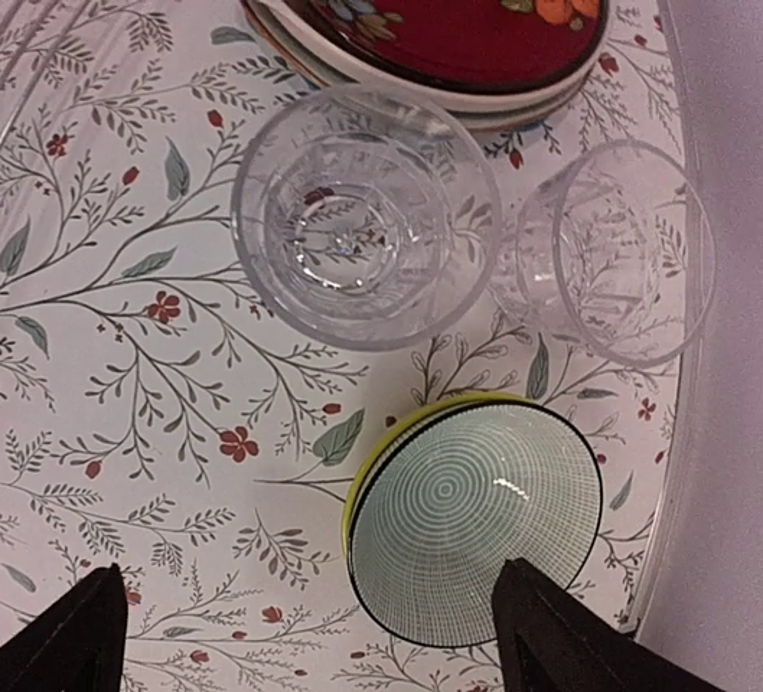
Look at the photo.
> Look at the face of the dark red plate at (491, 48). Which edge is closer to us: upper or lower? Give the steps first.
Normal (right, down, forward): [0.12, -0.08, -0.99]
Result: The lower edge
